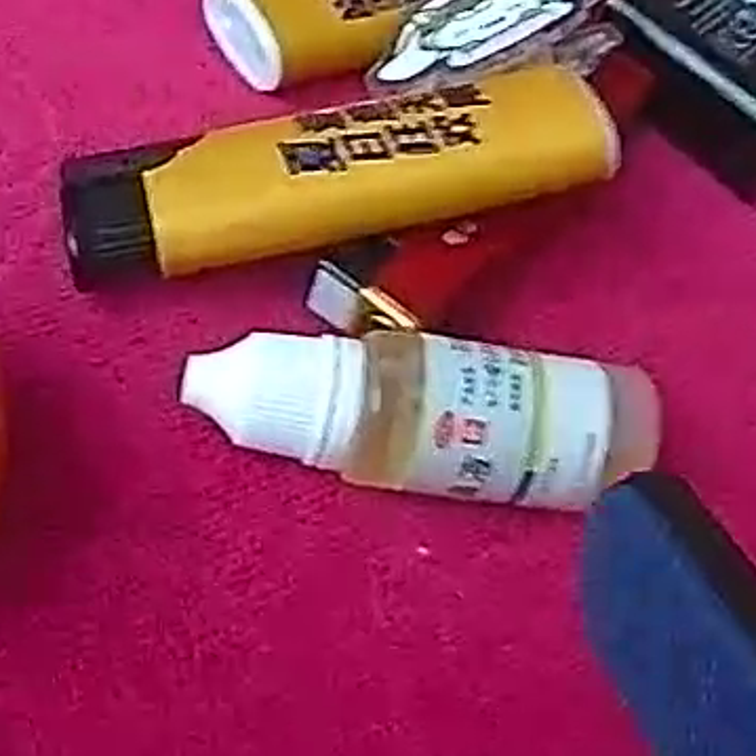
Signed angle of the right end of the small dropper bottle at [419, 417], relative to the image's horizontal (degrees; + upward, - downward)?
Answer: -8
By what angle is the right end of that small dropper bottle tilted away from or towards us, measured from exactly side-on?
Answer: 10° away from us.
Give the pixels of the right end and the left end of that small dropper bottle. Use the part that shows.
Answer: [659, 447] and [178, 381]
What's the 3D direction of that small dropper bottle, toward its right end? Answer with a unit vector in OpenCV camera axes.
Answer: (0.98, 0.15, 0.13)
